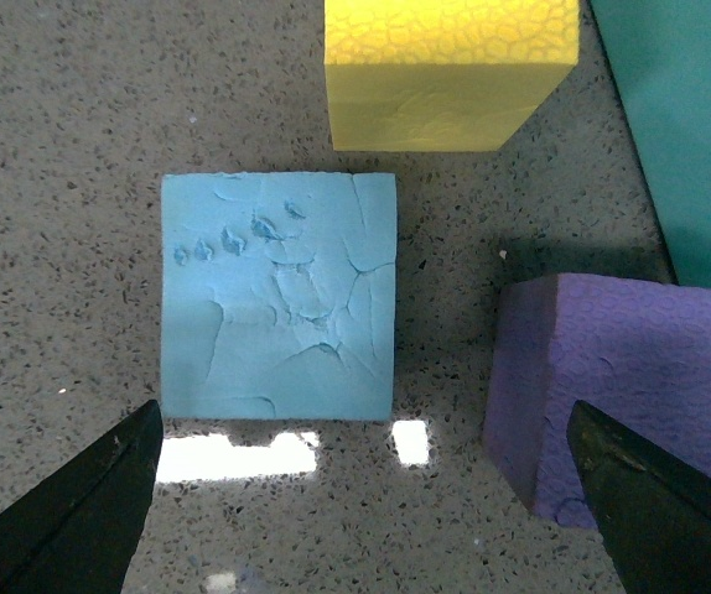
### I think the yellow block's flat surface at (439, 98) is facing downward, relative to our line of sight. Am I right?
yes

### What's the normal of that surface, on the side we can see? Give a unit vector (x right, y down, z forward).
(-0.02, 1.00, -0.04)

